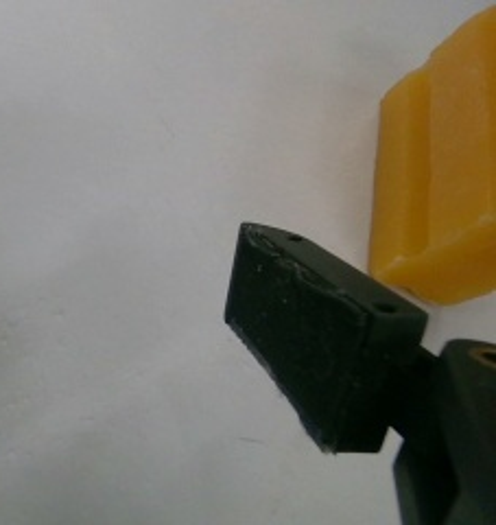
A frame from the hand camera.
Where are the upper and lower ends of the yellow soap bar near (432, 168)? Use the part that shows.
(438, 22) and (427, 302)
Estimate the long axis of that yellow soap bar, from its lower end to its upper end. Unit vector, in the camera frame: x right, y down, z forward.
x=0.16, y=-0.86, z=0.49
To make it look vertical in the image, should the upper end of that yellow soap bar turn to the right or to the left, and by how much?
Turn it 2° left.
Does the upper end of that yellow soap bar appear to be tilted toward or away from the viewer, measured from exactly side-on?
Away.
